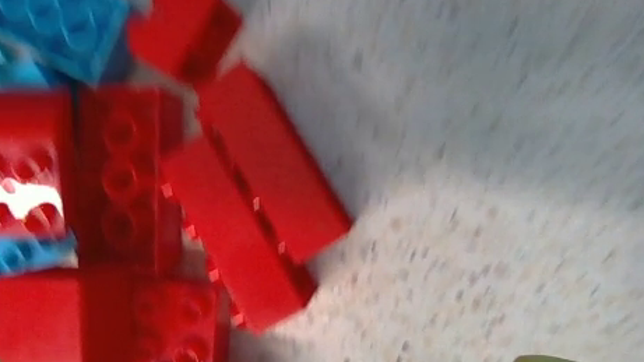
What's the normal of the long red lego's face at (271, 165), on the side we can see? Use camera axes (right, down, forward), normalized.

(-0.11, 0.00, -0.99)

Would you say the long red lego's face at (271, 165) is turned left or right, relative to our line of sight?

Left.

